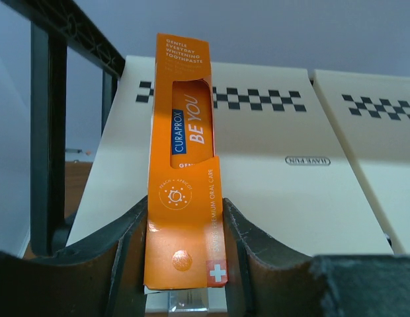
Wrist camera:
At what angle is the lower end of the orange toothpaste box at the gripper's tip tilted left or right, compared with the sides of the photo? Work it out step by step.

Ends: lower <187, 288>; upper <181, 35>
Result: 1° right

